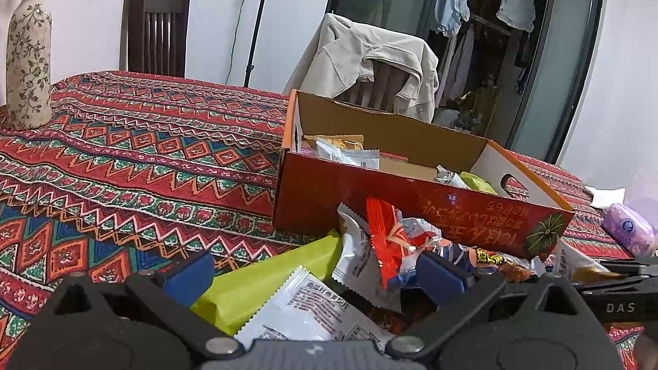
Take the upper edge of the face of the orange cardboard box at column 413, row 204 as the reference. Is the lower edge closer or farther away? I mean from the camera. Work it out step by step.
Normal (right, down, forward): (0.05, 0.52, -0.85)
Result: Farther away
